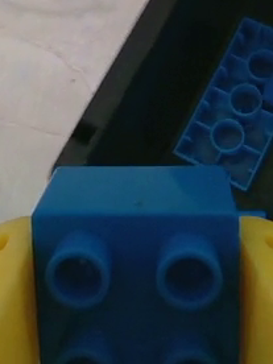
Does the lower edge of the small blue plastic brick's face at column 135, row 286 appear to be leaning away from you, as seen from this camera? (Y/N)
Y
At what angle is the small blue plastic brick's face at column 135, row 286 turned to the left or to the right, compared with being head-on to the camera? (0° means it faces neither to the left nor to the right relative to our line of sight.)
3° to the left
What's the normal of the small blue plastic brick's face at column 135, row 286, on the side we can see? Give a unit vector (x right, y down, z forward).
[-0.04, 0.34, -0.94]
